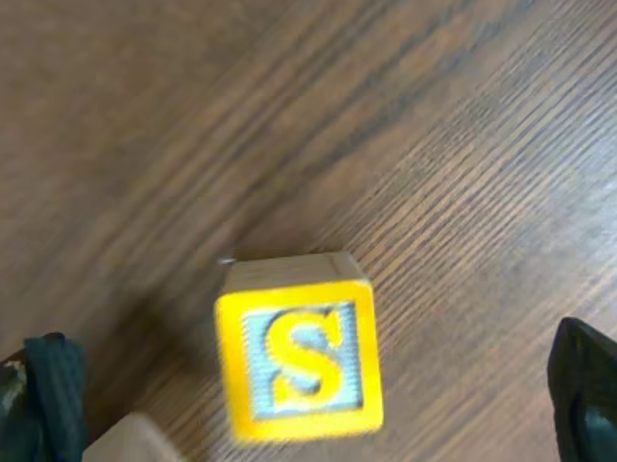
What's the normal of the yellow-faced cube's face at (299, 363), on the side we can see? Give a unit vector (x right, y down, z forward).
x=0.03, y=0.15, z=-0.99

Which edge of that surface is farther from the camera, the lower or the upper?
The lower edge

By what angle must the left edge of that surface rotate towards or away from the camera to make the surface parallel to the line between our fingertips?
Turn it away from the camera by 1 deg

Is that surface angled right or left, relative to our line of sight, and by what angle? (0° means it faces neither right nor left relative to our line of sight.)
Right by 1 deg

